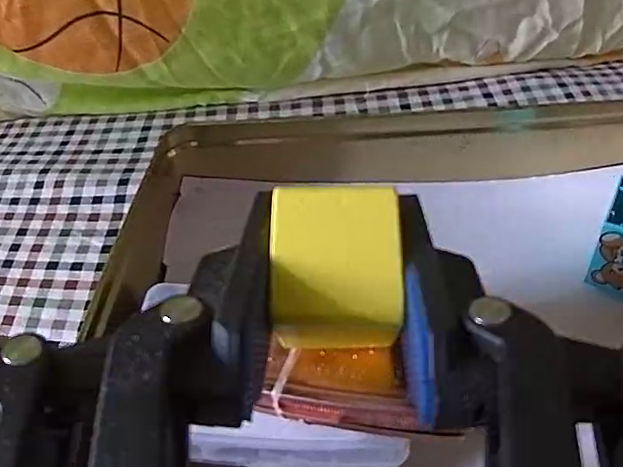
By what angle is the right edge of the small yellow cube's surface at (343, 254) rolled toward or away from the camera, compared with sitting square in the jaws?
Toward the camera by 4°
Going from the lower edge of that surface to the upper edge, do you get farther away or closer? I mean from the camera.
Farther away
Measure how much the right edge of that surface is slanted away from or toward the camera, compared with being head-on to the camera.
Toward the camera by 2°
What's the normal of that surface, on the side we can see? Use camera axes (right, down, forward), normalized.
x=-0.10, y=-0.32, z=-0.94
